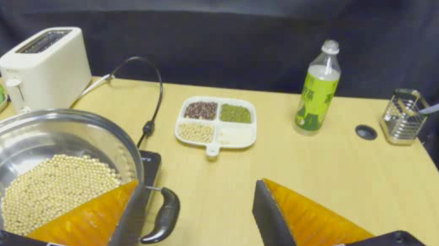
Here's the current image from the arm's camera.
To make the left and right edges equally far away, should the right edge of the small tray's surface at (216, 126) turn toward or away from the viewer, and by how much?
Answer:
turn it 7° toward the viewer
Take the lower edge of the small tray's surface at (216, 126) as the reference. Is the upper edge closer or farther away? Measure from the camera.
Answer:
farther away
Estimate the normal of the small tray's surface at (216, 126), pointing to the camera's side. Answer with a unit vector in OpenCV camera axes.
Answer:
(0.09, -0.70, -0.71)
